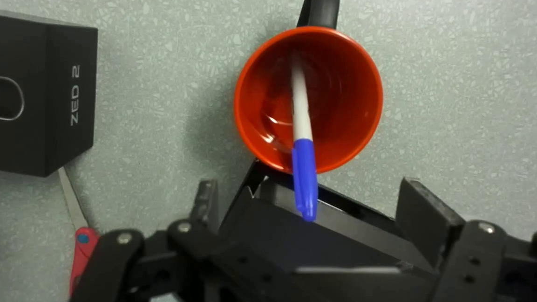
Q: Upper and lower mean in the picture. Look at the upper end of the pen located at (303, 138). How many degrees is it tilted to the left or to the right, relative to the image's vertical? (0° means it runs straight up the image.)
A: to the left by 3 degrees
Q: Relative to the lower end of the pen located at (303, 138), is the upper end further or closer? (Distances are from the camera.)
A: further
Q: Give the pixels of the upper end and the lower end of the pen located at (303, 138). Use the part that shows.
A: (298, 55) and (308, 221)
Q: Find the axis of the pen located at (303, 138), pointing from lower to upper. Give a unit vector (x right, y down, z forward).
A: (0.00, -0.85, 0.53)
